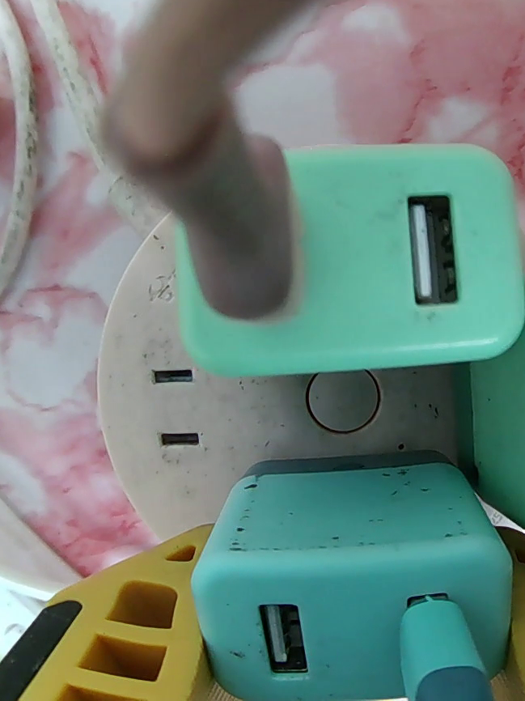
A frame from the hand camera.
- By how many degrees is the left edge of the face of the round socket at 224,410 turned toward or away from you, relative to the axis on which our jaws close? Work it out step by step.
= Normal (right, down, forward): [-0.14, 0.14, -0.98]
Line between the fingertips: [0.99, 0.01, -0.11]
Result: 1 deg away from me.
